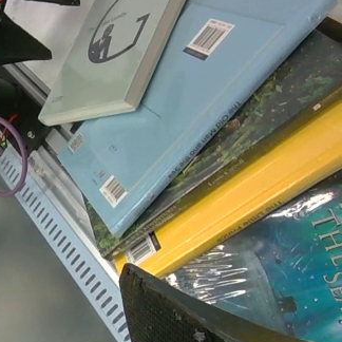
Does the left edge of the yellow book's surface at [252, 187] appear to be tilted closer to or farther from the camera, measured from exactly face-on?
Farther
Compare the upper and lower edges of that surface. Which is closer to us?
Lower
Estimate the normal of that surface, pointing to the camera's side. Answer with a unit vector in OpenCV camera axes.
(-0.43, -0.26, -0.87)
